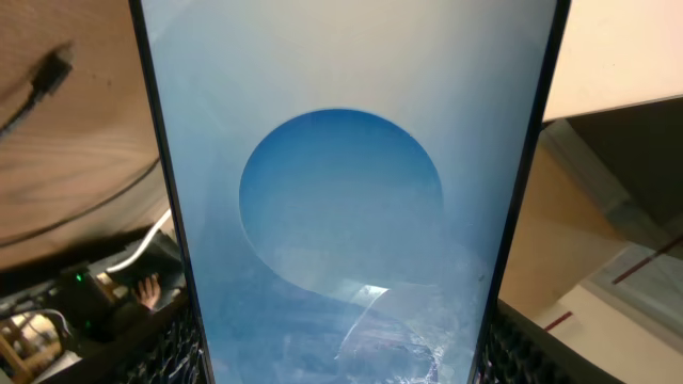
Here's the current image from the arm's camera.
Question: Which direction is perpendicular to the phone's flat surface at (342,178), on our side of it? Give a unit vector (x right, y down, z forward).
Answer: x=-0.04, y=0.36, z=-0.93

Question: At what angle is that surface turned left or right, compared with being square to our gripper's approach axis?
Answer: Left by 2°

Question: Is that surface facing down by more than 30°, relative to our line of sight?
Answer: Nope

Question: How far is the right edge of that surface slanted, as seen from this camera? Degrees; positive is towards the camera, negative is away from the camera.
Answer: 2

